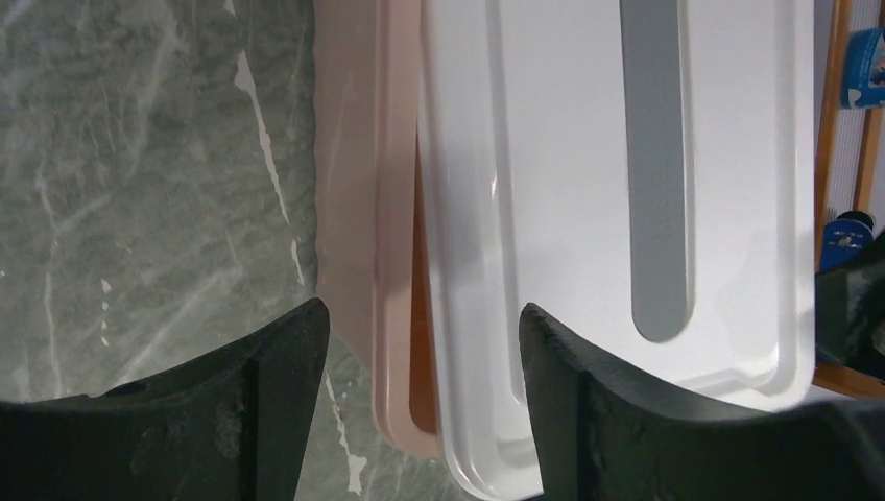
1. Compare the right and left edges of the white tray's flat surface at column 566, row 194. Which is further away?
the right edge
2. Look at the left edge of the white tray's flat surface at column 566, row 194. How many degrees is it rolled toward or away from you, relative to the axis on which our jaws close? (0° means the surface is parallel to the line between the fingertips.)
22° toward me
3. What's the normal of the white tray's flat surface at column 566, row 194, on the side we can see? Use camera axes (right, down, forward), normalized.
(0.37, 0.11, -0.92)
